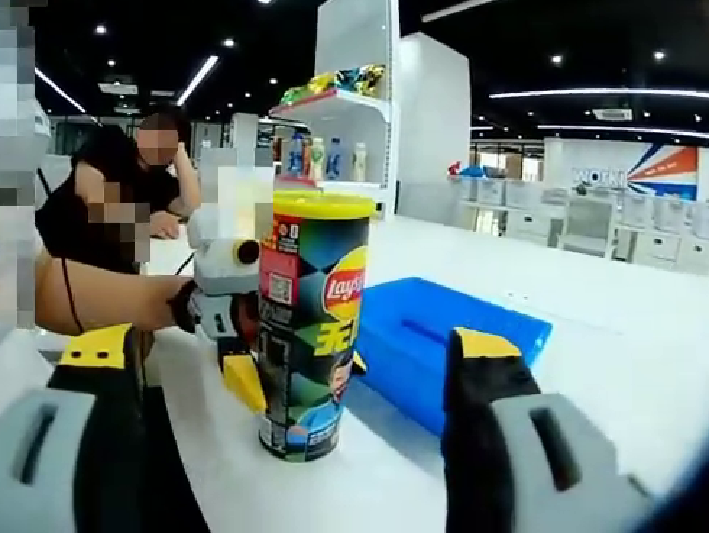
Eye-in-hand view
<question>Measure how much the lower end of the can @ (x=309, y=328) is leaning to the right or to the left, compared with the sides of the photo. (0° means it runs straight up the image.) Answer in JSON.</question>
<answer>{"direction": "left", "degrees": 4}</answer>
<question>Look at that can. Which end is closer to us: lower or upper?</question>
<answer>upper</answer>
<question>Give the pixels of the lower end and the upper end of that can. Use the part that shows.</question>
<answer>(x=298, y=461) and (x=318, y=192)</answer>
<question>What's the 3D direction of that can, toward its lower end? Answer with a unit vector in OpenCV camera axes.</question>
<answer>x=-0.08, y=0.96, z=0.29</answer>
